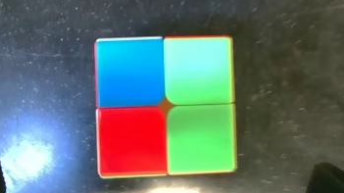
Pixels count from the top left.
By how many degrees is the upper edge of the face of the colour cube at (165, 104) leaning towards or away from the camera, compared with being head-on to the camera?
7° towards
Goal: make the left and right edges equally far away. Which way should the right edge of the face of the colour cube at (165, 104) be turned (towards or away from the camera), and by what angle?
turn it 2° towards the camera
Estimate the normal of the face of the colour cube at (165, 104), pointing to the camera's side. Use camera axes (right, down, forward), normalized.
x=0.05, y=0.11, z=-0.99
